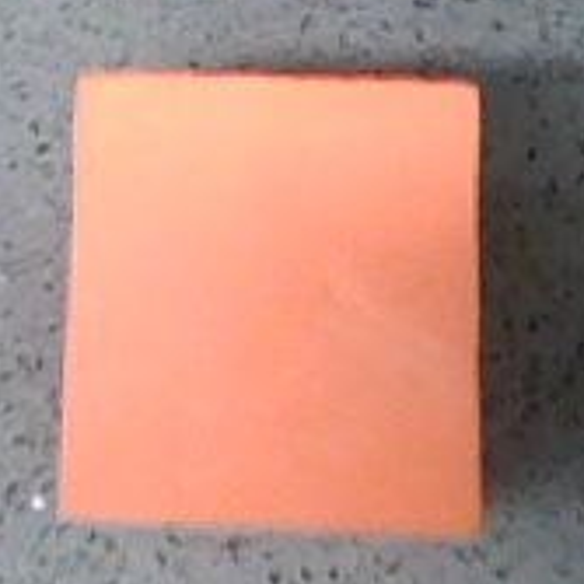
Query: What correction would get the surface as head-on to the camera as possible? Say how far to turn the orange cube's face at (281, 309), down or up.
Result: turn it down by 8°
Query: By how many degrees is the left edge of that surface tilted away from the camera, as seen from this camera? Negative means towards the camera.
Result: -1
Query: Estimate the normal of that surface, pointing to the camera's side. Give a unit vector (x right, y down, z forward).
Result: (0.01, -0.14, -0.99)
